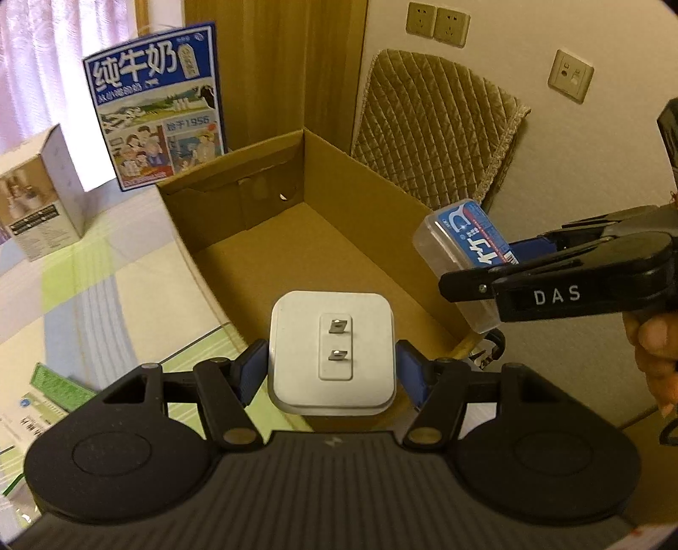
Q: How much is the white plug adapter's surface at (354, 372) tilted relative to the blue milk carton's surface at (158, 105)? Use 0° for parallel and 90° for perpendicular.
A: 86 degrees
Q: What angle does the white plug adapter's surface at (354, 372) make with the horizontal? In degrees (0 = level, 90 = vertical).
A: 4 degrees
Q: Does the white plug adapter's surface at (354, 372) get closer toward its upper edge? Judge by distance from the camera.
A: No
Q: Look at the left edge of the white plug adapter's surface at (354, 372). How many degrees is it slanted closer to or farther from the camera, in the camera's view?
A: Closer by 5 degrees
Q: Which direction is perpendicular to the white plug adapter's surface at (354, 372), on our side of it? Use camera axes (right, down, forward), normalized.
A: (0.04, -0.57, -0.82)
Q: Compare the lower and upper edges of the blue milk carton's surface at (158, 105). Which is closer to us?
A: Upper
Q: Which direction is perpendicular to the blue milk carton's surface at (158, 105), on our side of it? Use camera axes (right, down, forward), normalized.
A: (0.31, 0.76, -0.58)
